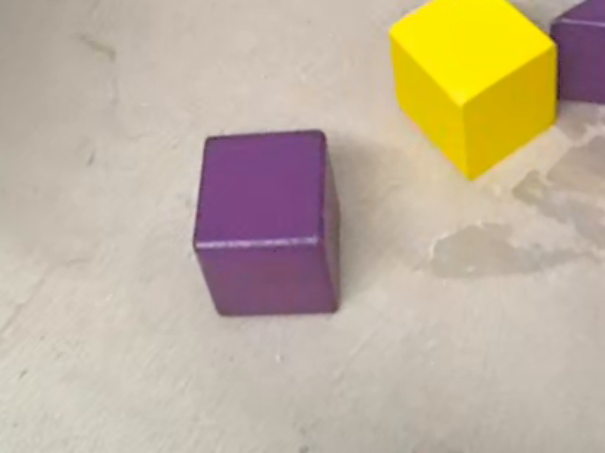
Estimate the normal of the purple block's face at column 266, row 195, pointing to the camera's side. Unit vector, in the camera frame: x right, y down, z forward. (-0.14, -0.53, -0.83)
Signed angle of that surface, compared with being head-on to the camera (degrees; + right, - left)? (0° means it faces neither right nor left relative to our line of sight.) -12
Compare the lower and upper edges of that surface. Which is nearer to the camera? Lower
